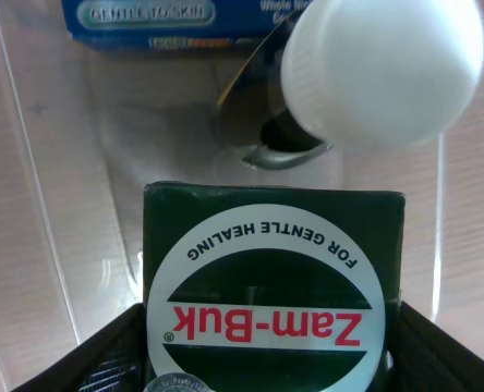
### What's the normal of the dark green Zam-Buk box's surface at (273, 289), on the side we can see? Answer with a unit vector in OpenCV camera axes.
(-0.05, -0.02, -1.00)

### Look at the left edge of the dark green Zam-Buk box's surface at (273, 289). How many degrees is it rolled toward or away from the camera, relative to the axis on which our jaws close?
0°

